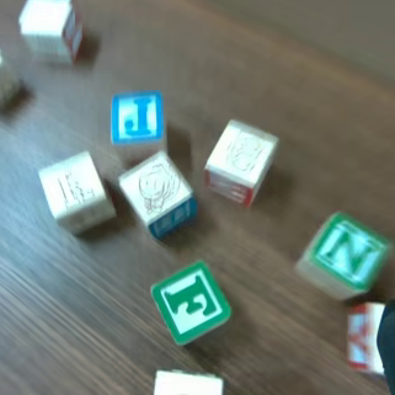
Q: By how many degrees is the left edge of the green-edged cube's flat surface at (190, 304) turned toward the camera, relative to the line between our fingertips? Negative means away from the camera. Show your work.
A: Normal (right, down, forward): x=-0.05, y=-0.32, z=-0.95
Line between the fingertips: x=1.00, y=0.01, z=0.02
Result: -4
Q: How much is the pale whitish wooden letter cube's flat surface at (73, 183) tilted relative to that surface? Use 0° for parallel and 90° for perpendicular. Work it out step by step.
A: Normal (right, down, forward): x=0.00, y=-0.30, z=-0.95
Other normal: x=-0.05, y=-0.32, z=-0.95
Result: 3 deg
